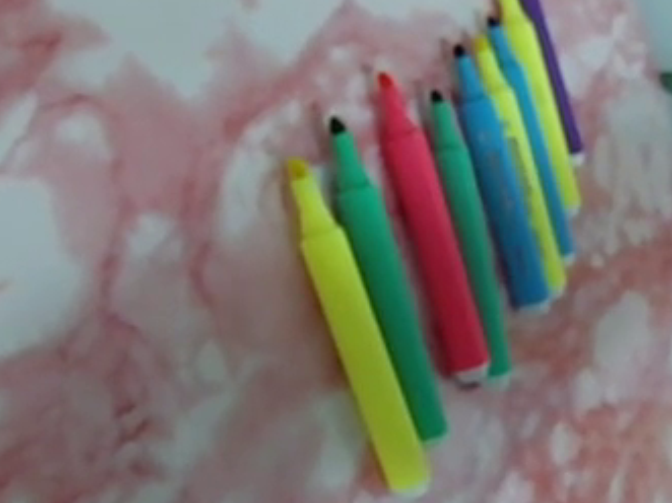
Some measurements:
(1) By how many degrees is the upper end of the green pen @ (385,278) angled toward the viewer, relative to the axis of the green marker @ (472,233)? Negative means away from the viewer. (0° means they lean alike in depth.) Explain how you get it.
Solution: Ends: upper (332,118); lower (437,439)
Axis, lower to upper (right, down, forward): x=-0.32, y=-0.95, z=-0.06
Other ends: upper (436,91); lower (506,375)
Other axis, lower to upper: x=-0.25, y=-0.97, z=-0.02
Result: 3
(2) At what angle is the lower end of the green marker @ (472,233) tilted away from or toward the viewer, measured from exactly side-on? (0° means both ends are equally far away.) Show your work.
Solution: Ends: lower (506,375); upper (436,91)
Axis, upper to lower (right, down, forward): x=0.25, y=0.97, z=0.02
Result: Away by 2 degrees.
